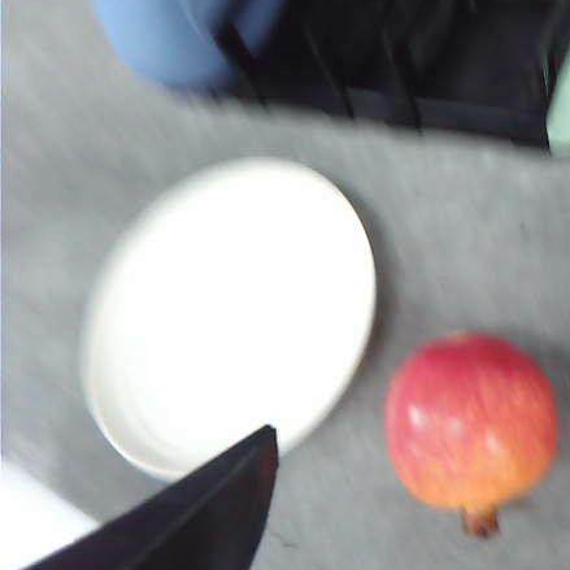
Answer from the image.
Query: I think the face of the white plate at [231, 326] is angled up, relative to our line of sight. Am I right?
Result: Yep.
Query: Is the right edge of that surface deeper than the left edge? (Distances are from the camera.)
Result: Nope.
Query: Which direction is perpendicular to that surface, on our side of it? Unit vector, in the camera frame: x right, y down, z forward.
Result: [-0.52, -0.36, -0.78]
